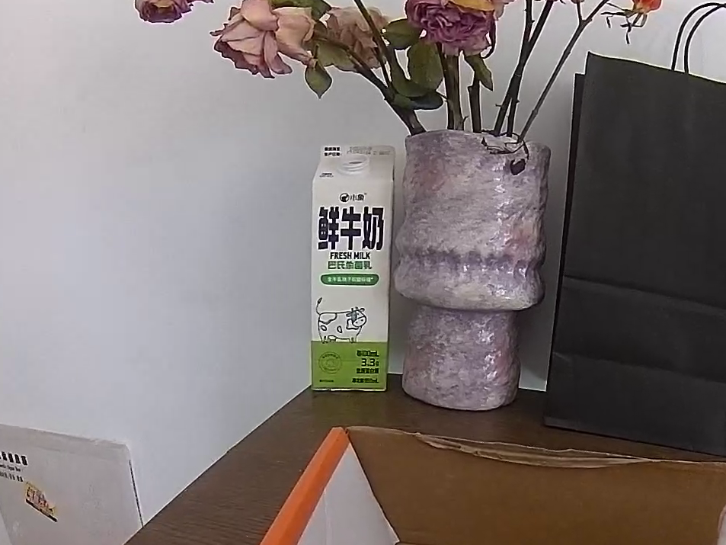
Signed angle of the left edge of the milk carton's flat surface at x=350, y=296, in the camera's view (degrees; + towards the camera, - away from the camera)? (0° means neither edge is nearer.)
-5
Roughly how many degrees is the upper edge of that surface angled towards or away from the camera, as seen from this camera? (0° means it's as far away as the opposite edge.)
Towards by 8°
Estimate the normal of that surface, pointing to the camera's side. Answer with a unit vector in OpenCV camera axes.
[-0.07, 0.10, -0.99]
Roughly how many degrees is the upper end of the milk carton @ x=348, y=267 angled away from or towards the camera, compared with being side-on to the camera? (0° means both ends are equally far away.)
Towards by 5°
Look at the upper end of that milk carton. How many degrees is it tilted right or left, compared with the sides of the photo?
0°
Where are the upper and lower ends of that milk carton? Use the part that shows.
x=350, y=145 and x=350, y=391
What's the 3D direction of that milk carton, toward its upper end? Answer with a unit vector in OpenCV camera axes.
[0.00, -1.00, -0.09]
